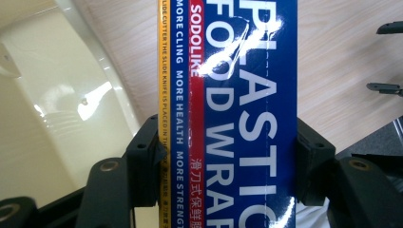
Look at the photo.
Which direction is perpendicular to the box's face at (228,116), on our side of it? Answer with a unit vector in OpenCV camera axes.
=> [0.05, 0.01, -1.00]
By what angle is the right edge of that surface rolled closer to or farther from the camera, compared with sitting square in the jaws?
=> 3° farther from the camera
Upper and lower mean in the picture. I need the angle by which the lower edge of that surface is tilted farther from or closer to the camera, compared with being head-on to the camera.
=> 1° farther from the camera
